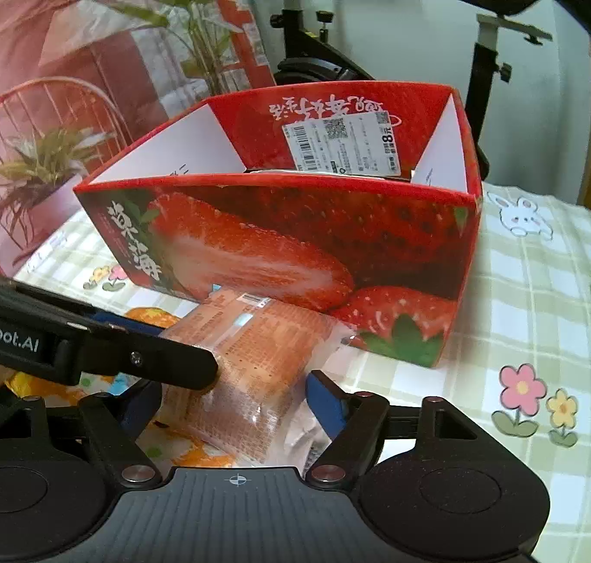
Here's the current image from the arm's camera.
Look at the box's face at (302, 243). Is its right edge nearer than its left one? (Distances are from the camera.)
yep
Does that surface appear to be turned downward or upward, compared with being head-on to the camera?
downward
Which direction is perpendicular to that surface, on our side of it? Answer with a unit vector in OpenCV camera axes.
x=-0.41, y=0.69, z=-0.60
